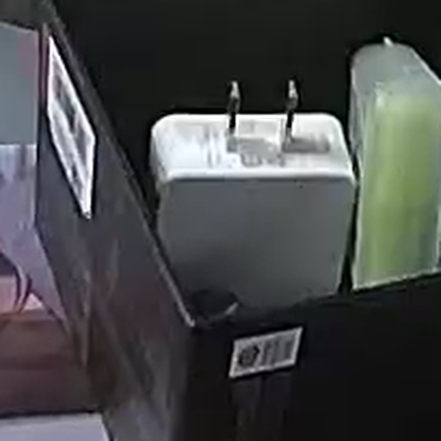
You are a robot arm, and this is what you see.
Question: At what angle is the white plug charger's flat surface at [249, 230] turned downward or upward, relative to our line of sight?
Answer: downward by 36°

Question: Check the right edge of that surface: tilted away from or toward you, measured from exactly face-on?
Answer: away from me

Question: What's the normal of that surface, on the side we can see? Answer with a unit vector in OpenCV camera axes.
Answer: [0.11, 0.57, -0.81]

